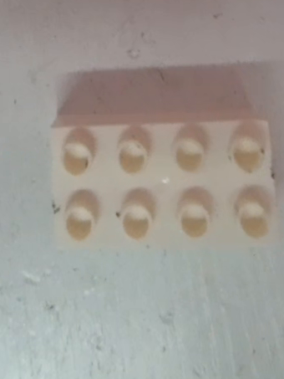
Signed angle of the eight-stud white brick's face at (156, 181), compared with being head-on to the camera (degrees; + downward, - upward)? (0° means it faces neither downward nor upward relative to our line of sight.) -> 15
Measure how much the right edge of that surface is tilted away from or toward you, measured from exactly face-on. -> Away by 2 degrees.
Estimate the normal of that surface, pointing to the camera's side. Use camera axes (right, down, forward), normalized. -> x=0.02, y=0.27, z=-0.96
